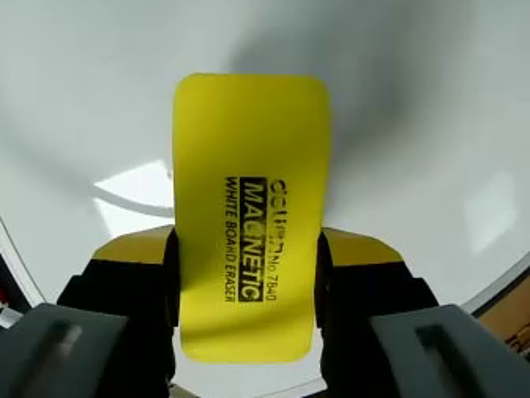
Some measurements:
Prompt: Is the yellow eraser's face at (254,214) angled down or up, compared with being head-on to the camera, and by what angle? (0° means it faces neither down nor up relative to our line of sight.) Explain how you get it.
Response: Normal (right, down, forward): [0.09, 0.23, -0.97]
Result: 16° down

